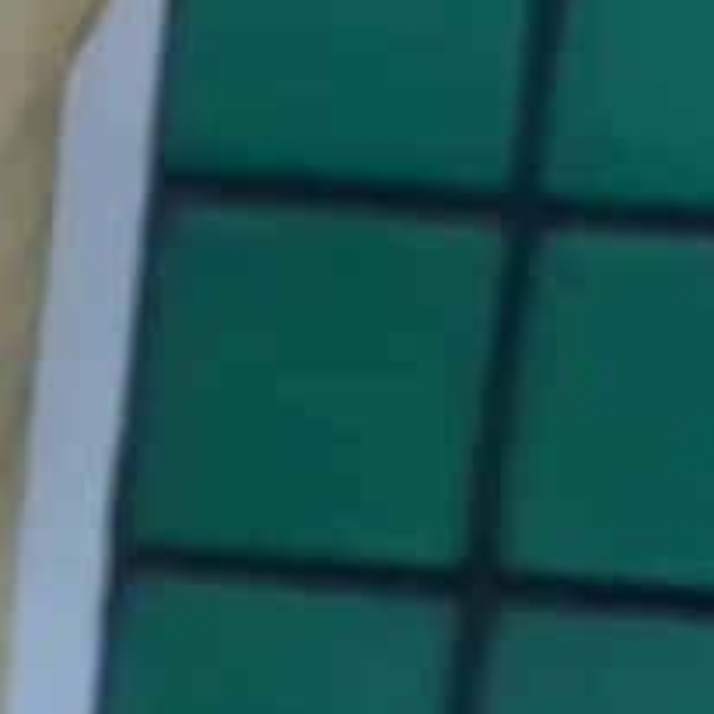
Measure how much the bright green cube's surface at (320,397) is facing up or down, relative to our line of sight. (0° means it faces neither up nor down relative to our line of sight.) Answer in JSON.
{"direction": "up", "degrees": 5}
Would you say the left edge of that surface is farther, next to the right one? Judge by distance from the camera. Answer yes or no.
no
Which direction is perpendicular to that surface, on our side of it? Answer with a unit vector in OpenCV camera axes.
[0.21, -0.10, -0.97]
